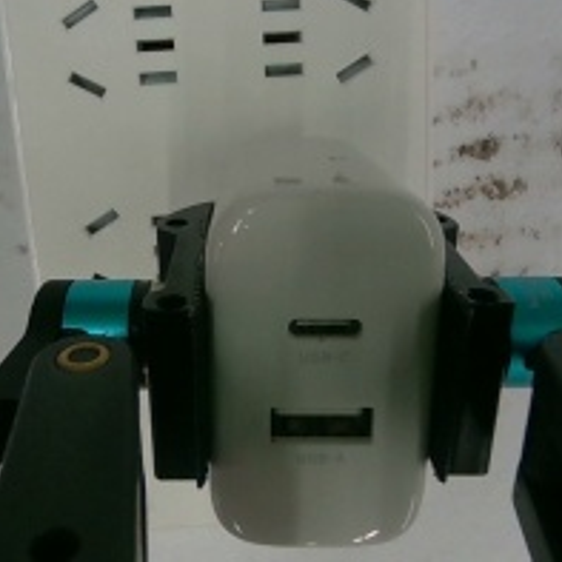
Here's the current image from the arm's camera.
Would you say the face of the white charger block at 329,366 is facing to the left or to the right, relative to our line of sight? To the right
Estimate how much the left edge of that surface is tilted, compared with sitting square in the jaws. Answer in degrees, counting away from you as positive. 0
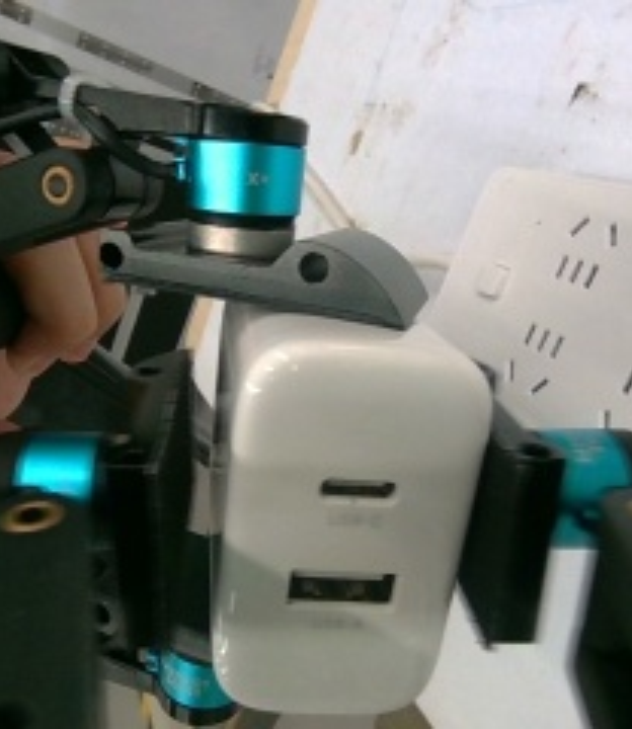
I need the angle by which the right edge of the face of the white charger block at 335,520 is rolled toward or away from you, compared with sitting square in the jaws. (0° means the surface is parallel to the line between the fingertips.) 4° away from me
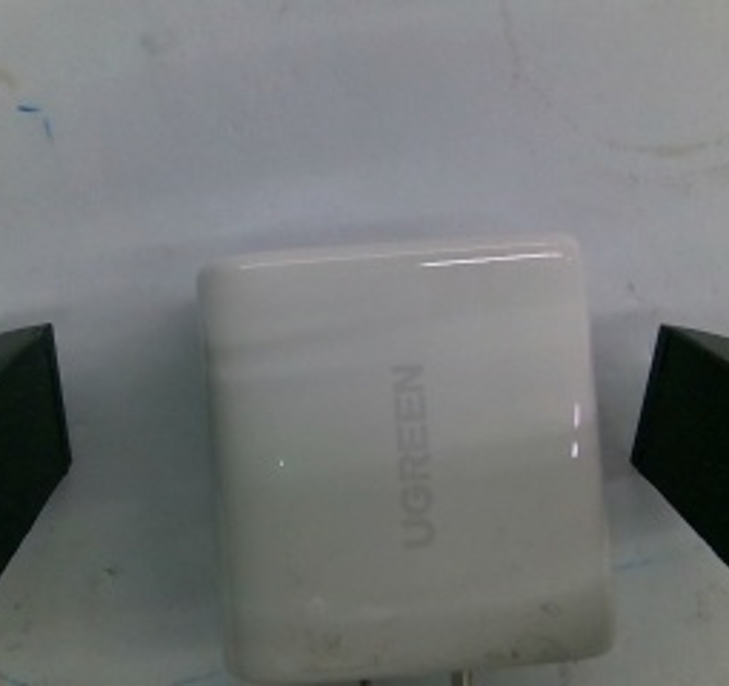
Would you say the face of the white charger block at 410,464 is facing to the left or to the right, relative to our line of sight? To the right
